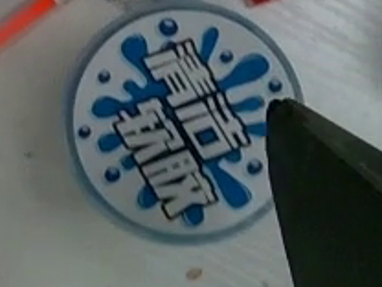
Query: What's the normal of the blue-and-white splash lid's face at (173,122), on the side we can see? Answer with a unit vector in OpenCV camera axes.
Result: (0.08, 0.06, -0.99)
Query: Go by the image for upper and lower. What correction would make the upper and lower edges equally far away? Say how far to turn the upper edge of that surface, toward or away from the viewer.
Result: turn it 2° away from the viewer
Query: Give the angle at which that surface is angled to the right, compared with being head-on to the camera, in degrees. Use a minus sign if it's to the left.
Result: 4
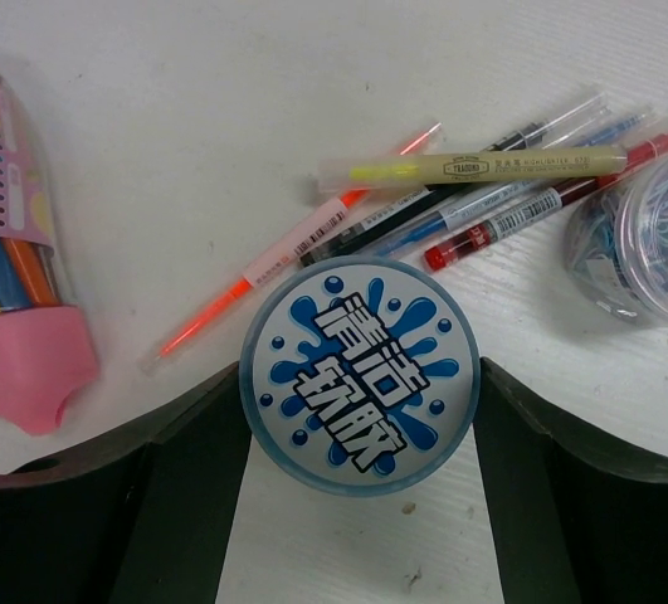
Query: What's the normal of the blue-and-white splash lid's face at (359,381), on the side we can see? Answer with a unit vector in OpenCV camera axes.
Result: (-0.03, -0.12, -0.99)
